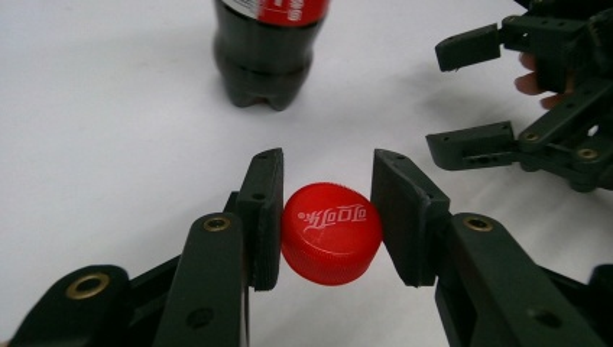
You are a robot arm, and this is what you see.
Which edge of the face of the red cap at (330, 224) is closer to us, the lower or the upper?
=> lower
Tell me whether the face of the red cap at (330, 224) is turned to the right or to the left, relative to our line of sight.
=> right
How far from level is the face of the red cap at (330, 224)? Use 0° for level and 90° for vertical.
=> 12°
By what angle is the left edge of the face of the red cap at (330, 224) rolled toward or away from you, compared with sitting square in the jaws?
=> 7° toward
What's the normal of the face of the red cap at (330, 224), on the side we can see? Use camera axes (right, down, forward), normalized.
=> (0.11, -0.67, -0.73)
